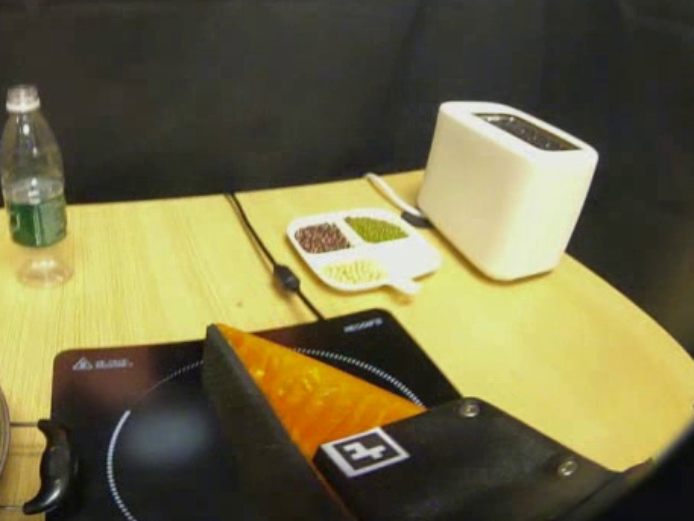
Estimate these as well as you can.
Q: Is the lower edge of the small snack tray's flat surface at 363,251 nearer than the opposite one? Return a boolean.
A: true
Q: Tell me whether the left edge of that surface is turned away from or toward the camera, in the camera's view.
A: toward the camera
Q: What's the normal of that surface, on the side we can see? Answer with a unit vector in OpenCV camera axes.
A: x=0.14, y=-0.79, z=-0.59
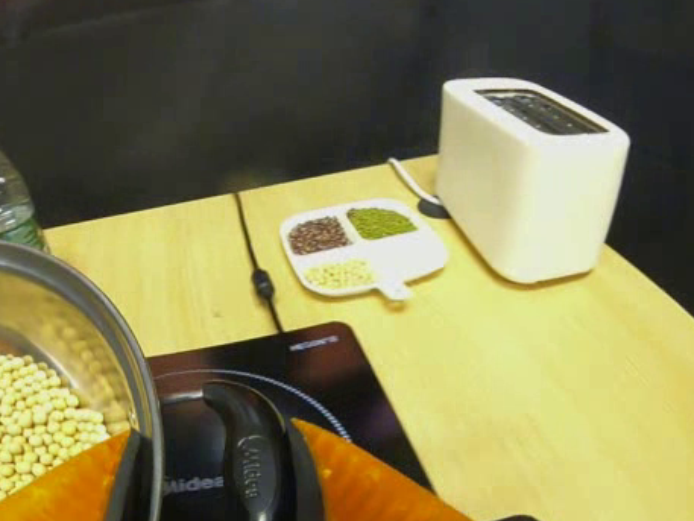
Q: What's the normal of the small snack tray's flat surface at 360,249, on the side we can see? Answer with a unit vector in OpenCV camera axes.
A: x=-0.07, y=-0.77, z=-0.63
